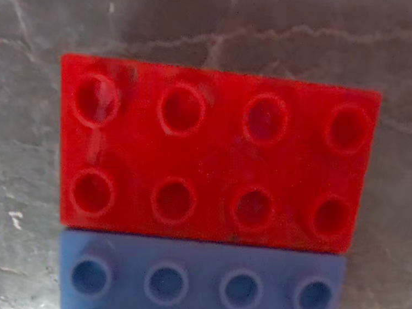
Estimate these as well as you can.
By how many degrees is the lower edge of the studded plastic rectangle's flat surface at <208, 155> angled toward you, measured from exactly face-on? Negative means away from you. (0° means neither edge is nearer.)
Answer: -3
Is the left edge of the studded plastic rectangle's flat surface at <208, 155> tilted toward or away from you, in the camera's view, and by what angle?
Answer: 5° toward me
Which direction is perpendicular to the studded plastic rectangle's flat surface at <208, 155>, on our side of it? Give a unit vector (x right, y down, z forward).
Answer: x=0.07, y=0.06, z=-1.00
